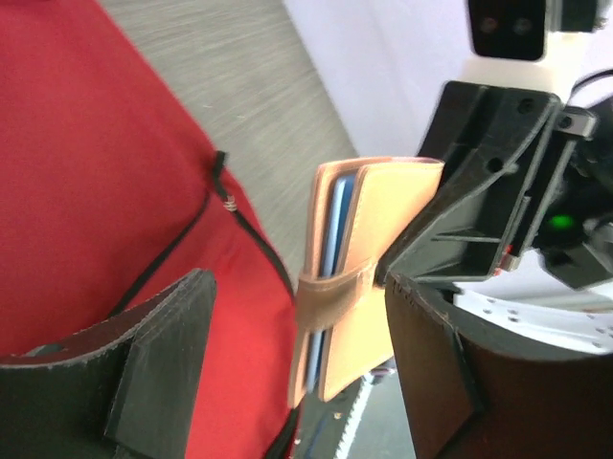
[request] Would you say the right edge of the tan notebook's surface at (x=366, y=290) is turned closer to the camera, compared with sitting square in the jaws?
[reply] no
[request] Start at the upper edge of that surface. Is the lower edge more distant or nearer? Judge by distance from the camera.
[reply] more distant
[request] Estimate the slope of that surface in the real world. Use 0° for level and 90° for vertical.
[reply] 29°
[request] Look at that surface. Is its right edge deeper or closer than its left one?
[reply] deeper
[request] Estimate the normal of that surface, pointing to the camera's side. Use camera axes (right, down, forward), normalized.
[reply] [0.66, 0.24, -0.71]
